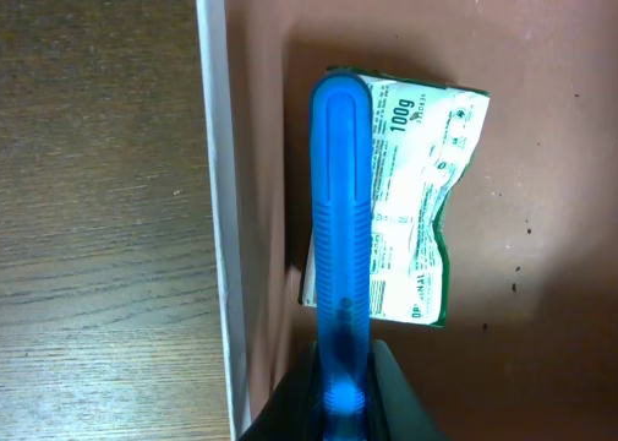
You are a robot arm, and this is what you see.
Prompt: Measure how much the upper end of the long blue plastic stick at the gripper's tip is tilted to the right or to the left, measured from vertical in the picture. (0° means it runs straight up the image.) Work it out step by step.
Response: Ends: upper (x=341, y=72); lower (x=344, y=439)
Result: 0°

